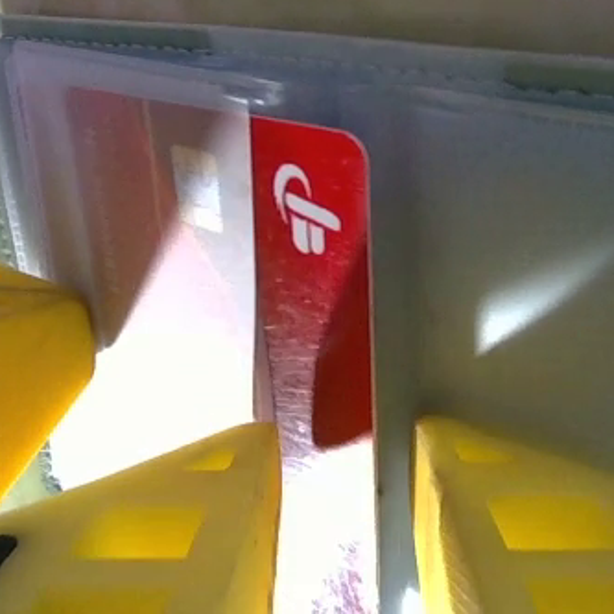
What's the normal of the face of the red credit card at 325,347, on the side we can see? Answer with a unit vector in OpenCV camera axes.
[-0.60, 0.43, -0.68]

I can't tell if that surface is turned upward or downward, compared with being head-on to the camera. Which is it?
downward

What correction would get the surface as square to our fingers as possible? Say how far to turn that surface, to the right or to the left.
turn it 35 degrees to the right

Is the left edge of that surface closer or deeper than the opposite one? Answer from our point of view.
deeper

